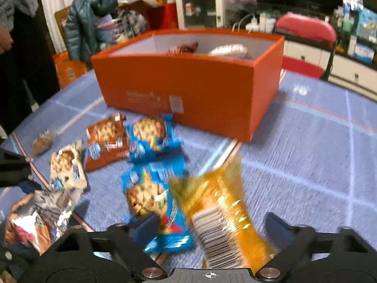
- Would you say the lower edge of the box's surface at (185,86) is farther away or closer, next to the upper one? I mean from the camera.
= Farther away
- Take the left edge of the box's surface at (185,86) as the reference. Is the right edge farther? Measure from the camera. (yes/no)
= No
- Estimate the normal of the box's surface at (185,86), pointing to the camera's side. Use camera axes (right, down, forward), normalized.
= [-0.53, 0.61, -0.59]
